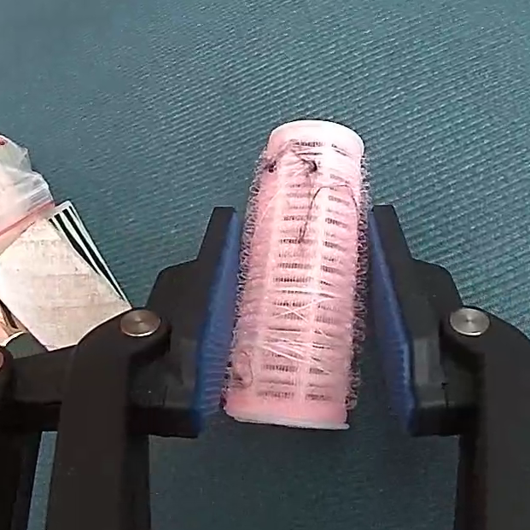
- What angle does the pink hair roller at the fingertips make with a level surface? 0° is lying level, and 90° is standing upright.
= 3°
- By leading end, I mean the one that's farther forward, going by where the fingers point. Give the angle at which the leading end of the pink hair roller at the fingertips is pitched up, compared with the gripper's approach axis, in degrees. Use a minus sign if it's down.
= 39
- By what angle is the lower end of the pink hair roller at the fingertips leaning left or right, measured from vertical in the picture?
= left by 4°
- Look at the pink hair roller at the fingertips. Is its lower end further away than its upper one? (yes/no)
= no
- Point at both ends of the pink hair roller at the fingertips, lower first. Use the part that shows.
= [288, 426] and [312, 120]
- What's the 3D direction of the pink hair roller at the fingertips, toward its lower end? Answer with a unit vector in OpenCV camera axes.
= (-0.10, 0.95, -0.28)
